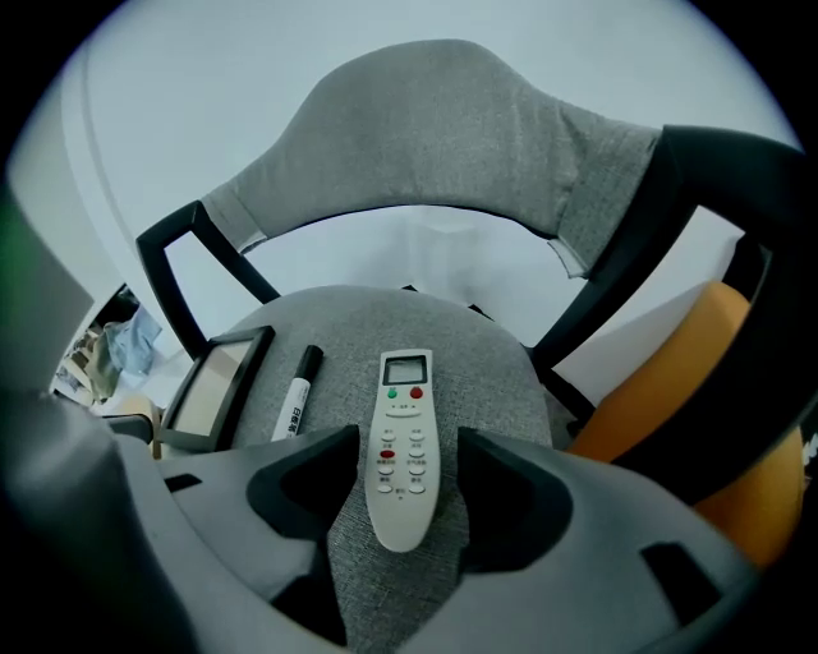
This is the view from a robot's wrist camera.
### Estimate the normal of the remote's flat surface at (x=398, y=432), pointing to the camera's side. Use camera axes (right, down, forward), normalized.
(-0.10, -0.80, -0.59)

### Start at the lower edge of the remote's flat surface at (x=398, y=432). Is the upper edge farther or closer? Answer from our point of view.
Farther.

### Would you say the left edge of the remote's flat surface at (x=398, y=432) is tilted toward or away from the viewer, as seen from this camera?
Away.

